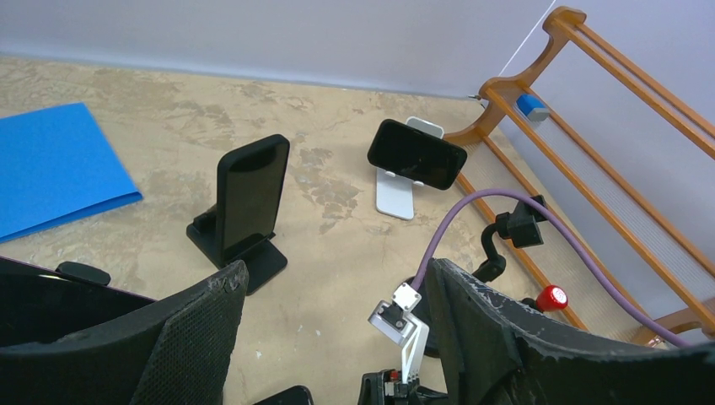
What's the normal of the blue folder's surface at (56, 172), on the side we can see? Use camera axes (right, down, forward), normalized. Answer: x=0.31, y=-0.55, z=-0.77
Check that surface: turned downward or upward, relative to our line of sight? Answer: Up
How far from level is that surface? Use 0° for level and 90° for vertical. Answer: 5 degrees
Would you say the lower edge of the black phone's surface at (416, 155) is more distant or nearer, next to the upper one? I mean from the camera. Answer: More distant
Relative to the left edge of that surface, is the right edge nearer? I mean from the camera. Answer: No
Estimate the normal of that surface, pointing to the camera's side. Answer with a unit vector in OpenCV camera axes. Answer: x=0.09, y=0.47, z=-0.88
